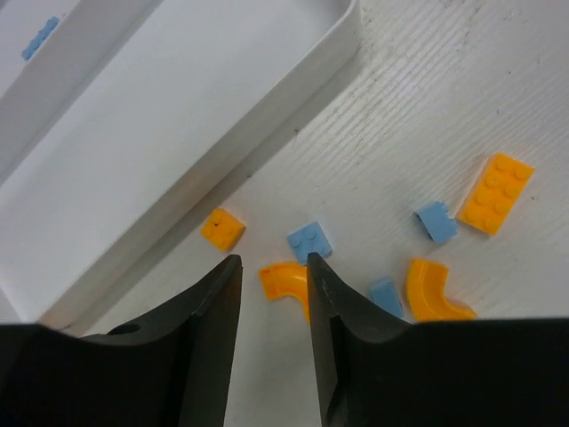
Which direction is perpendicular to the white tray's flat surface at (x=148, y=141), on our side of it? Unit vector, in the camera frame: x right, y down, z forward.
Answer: (-0.24, 0.03, -0.97)
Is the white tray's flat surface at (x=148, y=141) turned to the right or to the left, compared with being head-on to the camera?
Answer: Left
